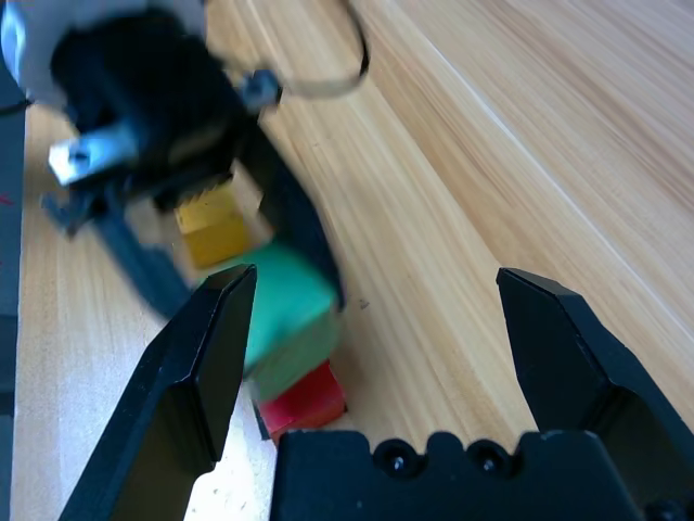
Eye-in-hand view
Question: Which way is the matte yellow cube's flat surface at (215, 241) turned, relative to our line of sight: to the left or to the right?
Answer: Right

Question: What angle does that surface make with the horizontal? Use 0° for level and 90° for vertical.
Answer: 84 degrees

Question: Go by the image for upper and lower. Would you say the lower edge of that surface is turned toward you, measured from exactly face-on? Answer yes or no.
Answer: No

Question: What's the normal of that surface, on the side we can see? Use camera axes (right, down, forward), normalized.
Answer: x=0.45, y=0.69, z=-0.57

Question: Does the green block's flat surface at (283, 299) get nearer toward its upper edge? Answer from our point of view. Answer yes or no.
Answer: No

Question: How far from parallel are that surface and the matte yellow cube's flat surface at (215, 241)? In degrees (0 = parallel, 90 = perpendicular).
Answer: 86 degrees

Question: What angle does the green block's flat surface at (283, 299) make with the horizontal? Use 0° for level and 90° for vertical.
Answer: 5 degrees

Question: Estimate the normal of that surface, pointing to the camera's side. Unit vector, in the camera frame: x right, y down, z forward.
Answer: x=0.08, y=-0.60, z=-0.79

